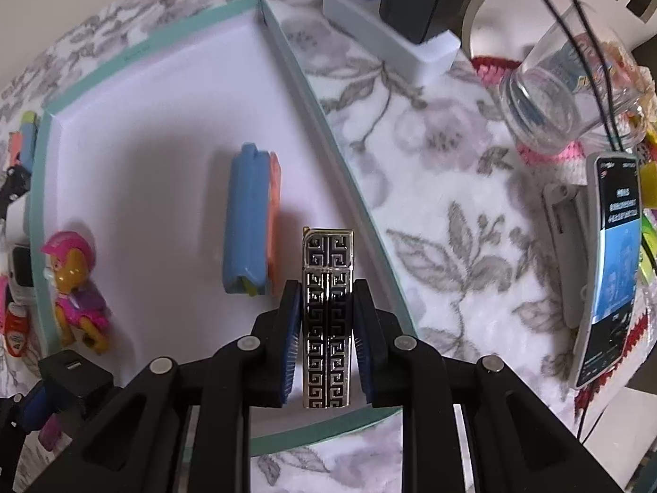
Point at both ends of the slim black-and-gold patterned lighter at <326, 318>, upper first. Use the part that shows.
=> <327, 227> and <326, 408>
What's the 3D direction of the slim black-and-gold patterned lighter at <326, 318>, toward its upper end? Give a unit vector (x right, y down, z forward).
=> [0.00, -1.00, -0.03]
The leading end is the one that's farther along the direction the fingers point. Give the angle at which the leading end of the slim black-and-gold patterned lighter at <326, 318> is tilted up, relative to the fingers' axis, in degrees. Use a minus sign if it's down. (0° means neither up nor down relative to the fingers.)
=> 70
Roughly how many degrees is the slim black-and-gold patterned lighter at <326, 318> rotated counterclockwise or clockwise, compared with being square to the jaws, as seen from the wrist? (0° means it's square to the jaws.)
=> 0°
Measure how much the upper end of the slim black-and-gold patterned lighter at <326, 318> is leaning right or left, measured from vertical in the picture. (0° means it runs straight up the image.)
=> 0°
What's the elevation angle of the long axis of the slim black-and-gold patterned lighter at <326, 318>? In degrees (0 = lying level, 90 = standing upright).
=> 10°
